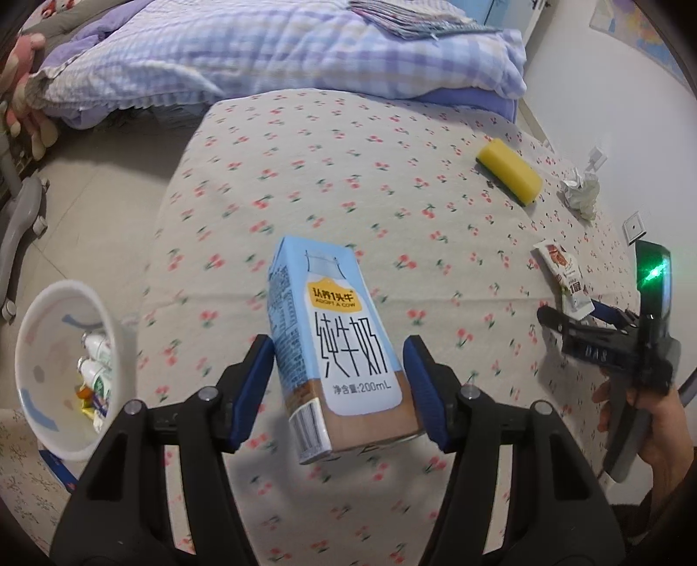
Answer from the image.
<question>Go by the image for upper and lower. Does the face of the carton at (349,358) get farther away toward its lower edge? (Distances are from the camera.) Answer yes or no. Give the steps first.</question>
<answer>Normal (right, down, forward): [0.44, -0.62, -0.65]
Result: no</answer>
